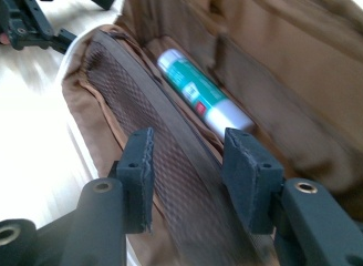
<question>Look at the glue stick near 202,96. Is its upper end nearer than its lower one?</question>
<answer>no</answer>
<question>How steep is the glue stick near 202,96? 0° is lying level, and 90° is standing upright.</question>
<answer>1 degree</answer>
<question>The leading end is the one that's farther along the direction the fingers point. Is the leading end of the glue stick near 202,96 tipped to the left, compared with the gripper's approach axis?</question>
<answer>yes</answer>
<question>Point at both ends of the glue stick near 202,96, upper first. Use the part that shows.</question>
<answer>163,53 and 242,138</answer>
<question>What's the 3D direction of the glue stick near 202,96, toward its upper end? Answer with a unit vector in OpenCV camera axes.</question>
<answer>[-0.55, -0.71, 0.45]</answer>
